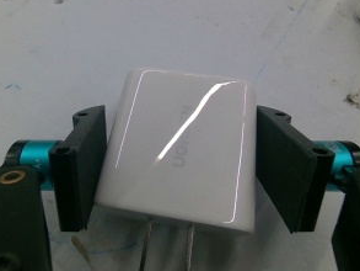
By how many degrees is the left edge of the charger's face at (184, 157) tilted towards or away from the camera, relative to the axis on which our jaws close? Away from the camera by 4 degrees
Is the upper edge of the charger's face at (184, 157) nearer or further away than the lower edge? Further away
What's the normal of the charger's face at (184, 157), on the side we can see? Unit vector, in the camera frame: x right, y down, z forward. [0.03, -0.36, -0.93]
